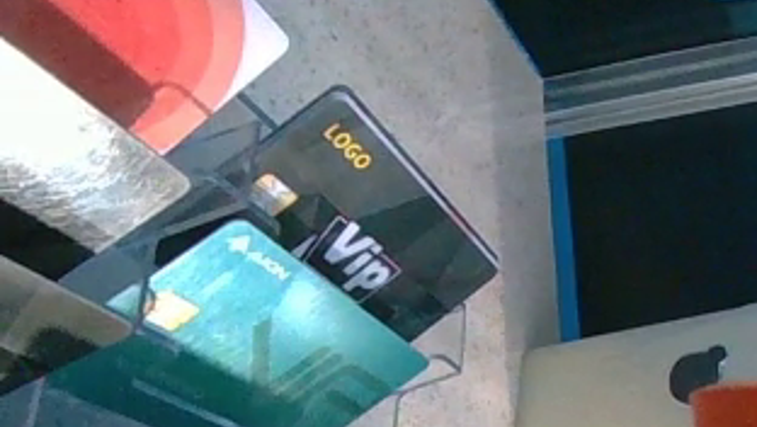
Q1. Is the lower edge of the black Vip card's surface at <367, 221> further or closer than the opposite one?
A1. Further.

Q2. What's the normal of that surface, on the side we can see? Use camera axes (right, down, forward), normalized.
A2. (0.46, 0.57, -0.68)

